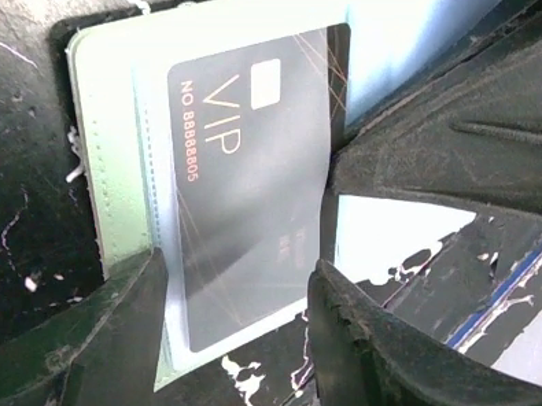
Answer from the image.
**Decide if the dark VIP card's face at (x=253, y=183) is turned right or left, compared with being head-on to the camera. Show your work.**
Normal (right, down, forward): x=0.65, y=0.37, z=-0.66
Result: right

